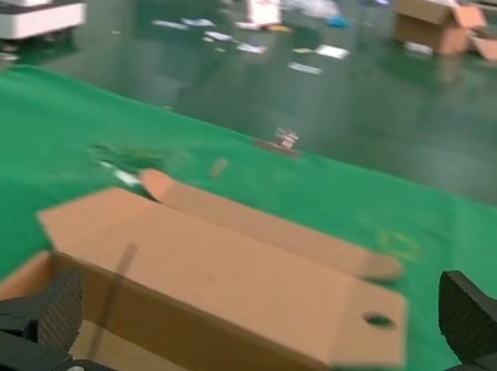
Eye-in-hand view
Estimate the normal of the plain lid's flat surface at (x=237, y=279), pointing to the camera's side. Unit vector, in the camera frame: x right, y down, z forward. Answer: [0.23, -0.94, -0.26]
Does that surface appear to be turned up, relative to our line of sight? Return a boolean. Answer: True
